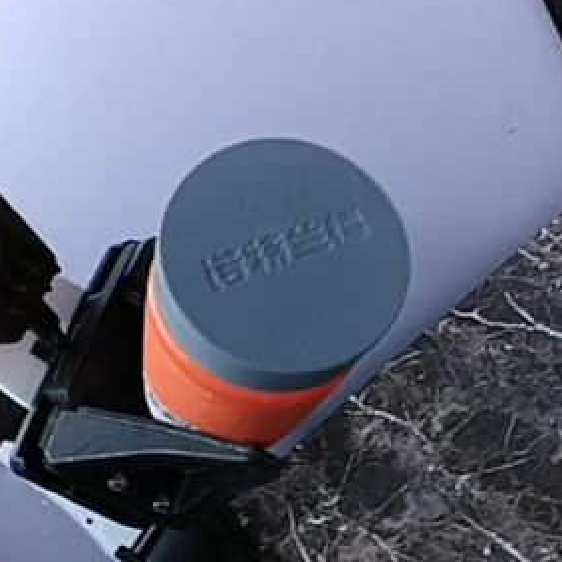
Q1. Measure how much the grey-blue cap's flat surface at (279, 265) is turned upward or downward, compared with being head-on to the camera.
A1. 23° up

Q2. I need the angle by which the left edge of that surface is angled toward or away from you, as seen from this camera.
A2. 11° toward

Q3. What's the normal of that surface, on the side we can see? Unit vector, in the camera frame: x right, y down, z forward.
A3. x=0.18, y=-0.36, z=-0.92

